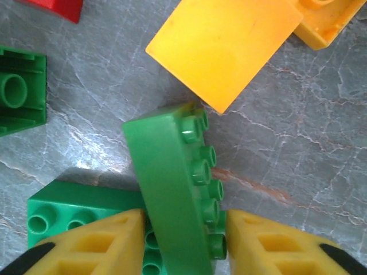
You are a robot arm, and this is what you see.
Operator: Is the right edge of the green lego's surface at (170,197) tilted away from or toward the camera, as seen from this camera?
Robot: toward
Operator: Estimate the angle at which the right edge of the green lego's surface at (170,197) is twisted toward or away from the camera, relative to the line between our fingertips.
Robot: 7° toward
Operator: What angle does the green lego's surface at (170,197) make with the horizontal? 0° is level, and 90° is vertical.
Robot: 8°
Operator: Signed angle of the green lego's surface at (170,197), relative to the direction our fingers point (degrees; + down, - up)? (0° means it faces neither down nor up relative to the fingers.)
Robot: -11
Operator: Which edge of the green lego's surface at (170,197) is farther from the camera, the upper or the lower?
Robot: lower
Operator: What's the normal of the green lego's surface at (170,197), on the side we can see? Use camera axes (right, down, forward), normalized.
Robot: (-0.14, 0.27, -0.95)
